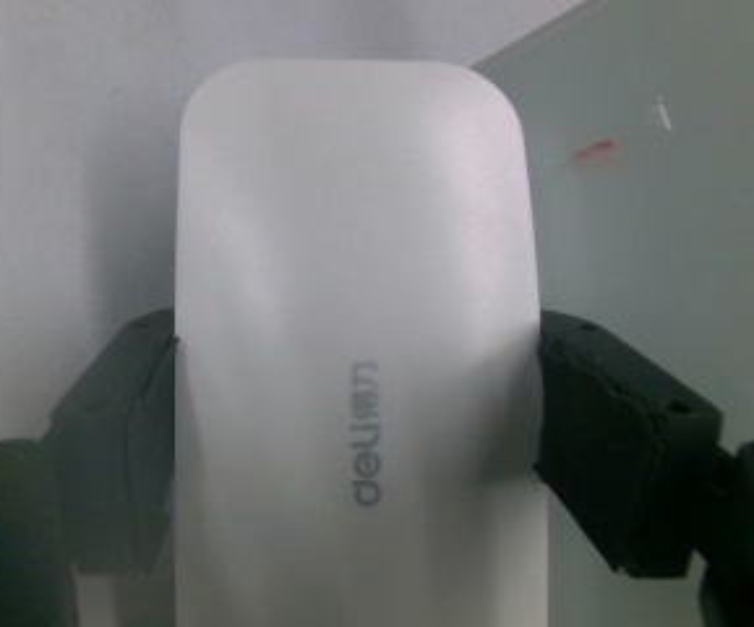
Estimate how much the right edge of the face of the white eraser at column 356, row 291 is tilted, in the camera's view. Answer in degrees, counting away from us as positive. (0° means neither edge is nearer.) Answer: 7
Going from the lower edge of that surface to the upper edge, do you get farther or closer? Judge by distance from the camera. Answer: Farther
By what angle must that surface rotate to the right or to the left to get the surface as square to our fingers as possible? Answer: Turn it 2° to the left
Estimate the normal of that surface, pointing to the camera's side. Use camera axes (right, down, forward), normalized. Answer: (0.16, -0.21, -0.96)
